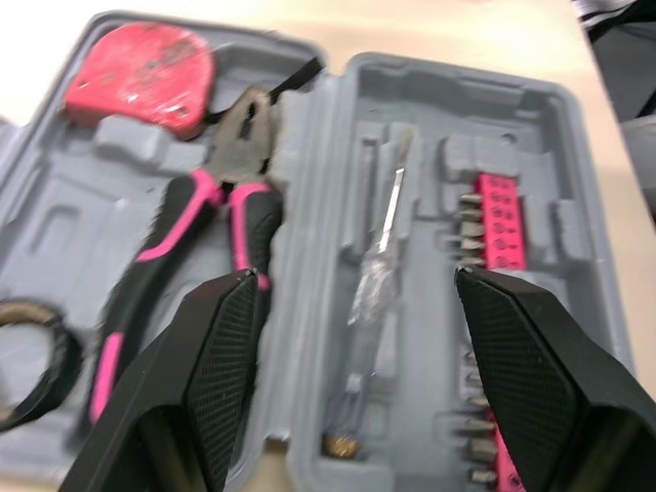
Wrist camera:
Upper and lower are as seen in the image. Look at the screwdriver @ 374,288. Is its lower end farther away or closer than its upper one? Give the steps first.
Ends: lower 338,458; upper 408,128
Axis, upper to lower (right, down, forward): [-0.24, 0.89, -0.40]
Result: closer
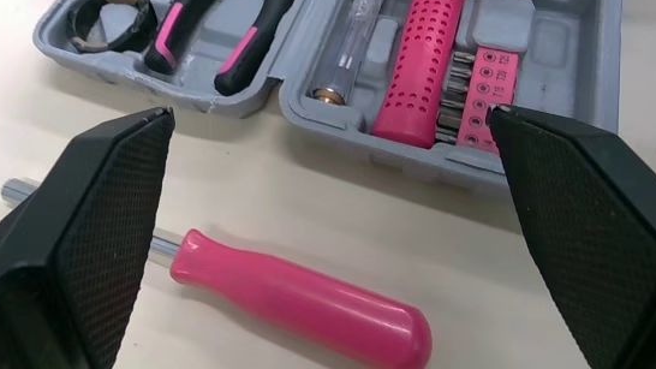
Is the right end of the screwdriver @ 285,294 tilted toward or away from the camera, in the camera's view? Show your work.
Ends: right 430,349; left 150,241
Axis, left to right (right, down, forward): [0.93, 0.26, -0.25]
Result: toward
